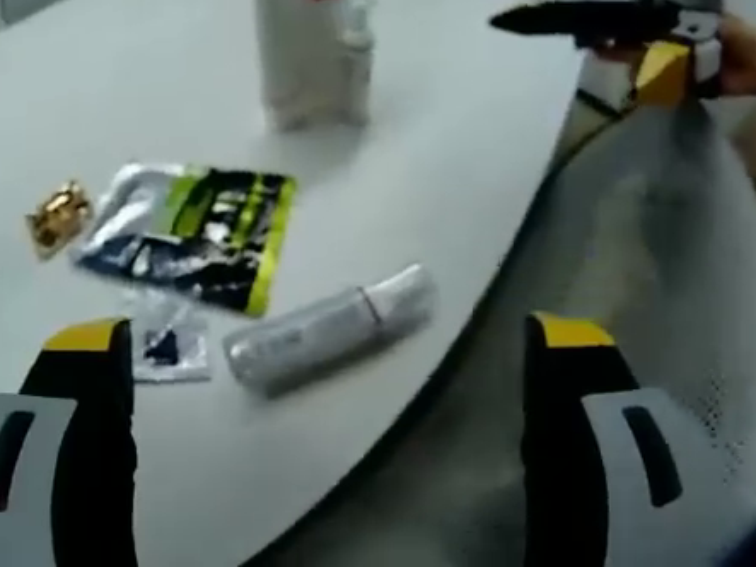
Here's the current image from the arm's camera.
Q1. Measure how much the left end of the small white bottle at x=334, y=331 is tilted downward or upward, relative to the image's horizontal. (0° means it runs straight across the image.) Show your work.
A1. Ends: left x=231, y=370; right x=433, y=282
Result: 23° down.

